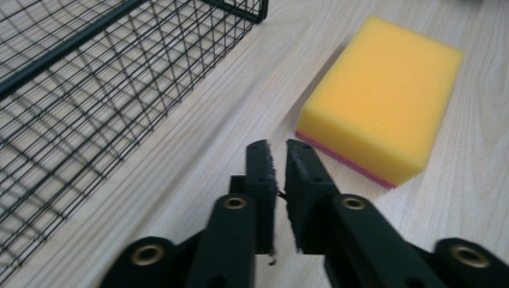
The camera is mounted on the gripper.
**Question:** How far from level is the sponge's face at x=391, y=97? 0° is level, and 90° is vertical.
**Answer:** 0 degrees.

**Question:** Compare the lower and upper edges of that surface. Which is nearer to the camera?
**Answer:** The lower edge.

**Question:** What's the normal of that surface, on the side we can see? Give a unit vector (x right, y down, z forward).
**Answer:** [0.05, -0.48, -0.87]

